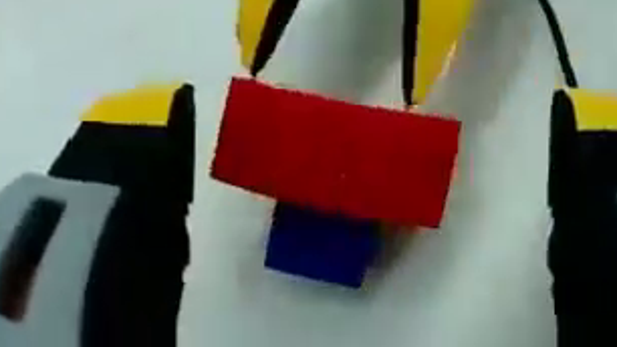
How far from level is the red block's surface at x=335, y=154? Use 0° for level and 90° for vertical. 30°
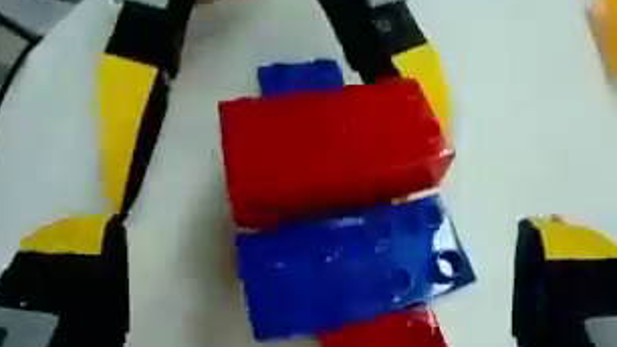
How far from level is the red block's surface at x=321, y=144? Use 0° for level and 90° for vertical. 6°
